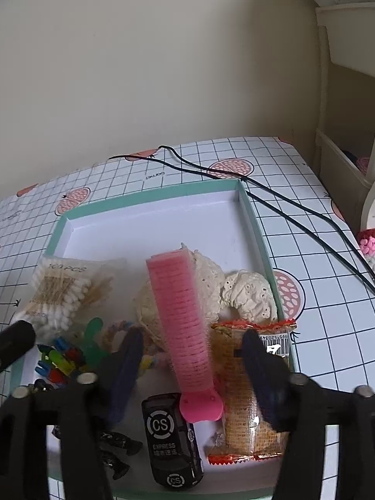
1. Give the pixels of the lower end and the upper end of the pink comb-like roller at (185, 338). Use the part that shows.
(204, 423) and (167, 251)
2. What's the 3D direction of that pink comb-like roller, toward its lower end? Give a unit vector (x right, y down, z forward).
(0.18, 0.98, 0.10)
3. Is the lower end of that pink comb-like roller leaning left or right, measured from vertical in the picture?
Right.
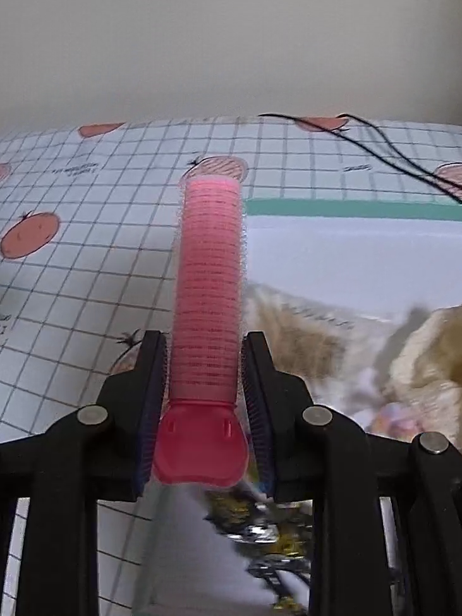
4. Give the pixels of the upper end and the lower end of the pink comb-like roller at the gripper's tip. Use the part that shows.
(212, 175) and (200, 486)
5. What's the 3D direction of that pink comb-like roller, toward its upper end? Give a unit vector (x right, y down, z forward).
(0.01, -0.95, 0.31)
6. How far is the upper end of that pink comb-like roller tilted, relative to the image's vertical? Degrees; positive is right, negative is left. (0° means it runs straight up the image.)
2
